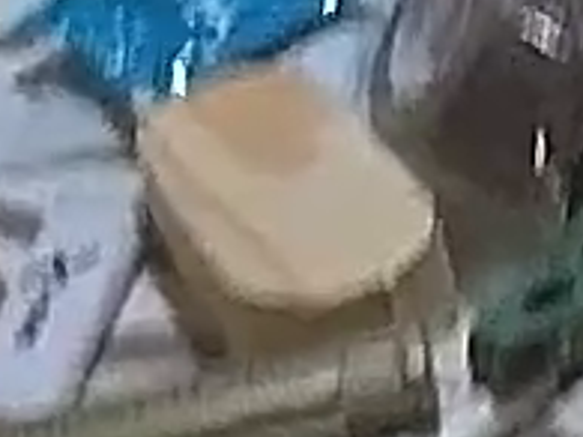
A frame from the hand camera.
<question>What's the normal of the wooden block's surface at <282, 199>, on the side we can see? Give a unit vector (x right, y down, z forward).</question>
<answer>(-0.21, -0.82, -0.54)</answer>
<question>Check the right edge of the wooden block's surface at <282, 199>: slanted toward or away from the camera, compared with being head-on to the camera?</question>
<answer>toward the camera</answer>
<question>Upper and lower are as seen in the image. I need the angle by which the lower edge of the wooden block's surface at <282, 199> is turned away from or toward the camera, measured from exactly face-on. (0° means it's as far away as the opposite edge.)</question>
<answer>toward the camera by 57 deg</answer>
